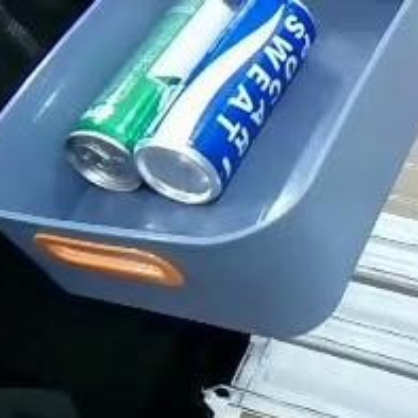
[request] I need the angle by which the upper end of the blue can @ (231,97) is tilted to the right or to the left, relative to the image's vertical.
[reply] Right by 36 degrees.
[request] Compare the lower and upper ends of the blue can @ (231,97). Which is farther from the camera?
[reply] Upper.
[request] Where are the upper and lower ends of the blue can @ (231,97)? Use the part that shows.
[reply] (302,3) and (164,195)
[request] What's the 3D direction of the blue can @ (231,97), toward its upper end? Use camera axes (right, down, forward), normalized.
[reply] x=0.45, y=-0.76, z=0.47
